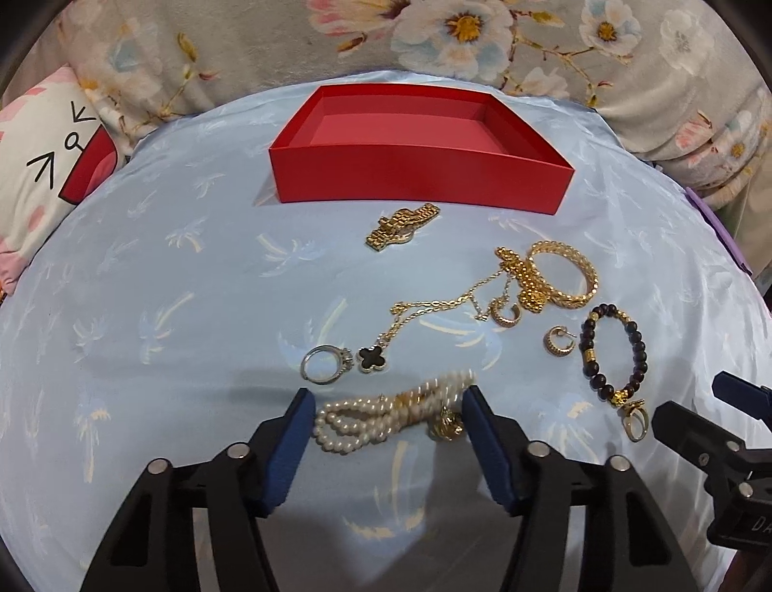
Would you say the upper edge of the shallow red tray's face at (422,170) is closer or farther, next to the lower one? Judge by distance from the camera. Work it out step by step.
Normal (right, down, forward): (0.02, 0.78, -0.62)
Result: Closer
